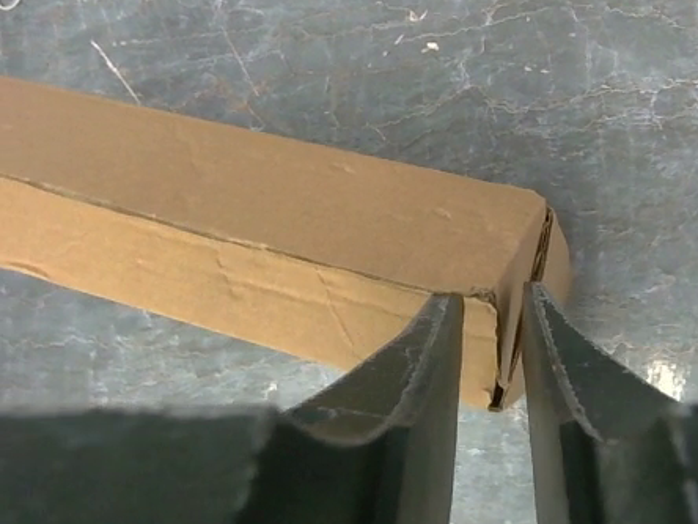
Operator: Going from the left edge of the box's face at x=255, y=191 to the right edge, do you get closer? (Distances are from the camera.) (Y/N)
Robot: Y
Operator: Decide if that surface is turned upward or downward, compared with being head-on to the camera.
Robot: up
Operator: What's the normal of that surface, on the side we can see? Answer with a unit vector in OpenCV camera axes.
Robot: x=-0.16, y=-0.64, z=-0.75
